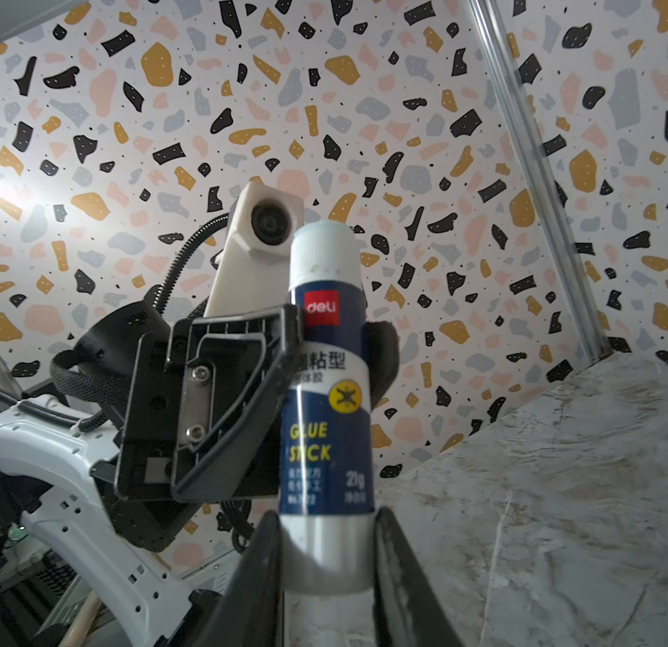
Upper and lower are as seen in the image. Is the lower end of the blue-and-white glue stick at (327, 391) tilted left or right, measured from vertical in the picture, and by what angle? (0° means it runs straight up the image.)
0 degrees
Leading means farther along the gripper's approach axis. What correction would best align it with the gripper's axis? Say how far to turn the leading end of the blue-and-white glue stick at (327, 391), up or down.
Turn it down by 44 degrees
